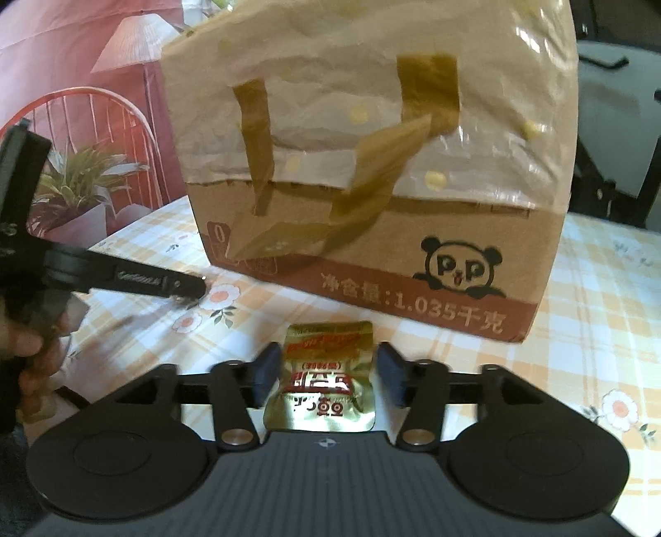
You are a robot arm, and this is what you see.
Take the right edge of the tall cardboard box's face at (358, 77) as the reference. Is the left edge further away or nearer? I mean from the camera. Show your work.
Normal (right, down, forward): (-0.50, 0.51, -0.70)
Result: Further away.
